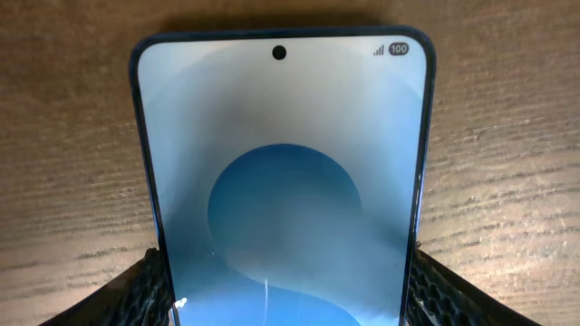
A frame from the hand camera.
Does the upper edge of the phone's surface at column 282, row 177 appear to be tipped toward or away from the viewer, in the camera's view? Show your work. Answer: Normal (right, down, forward): (0.01, 0.32, -0.95)
Result: Toward
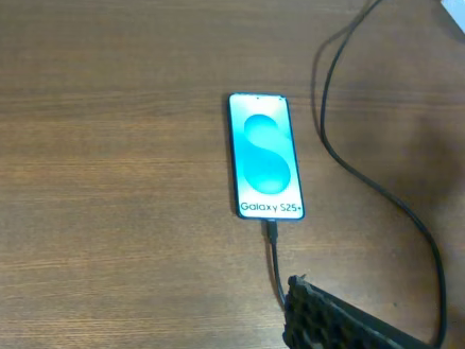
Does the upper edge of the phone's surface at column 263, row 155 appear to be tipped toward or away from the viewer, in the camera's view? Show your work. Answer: Normal (right, down, forward): (0.33, -0.35, -0.88)
Result: Away
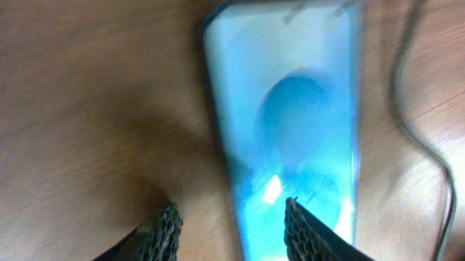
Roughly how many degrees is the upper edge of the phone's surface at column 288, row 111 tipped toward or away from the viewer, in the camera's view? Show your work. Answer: Normal (right, down, forward): (0.42, 0.23, -0.88)
Result: Toward by 12 deg
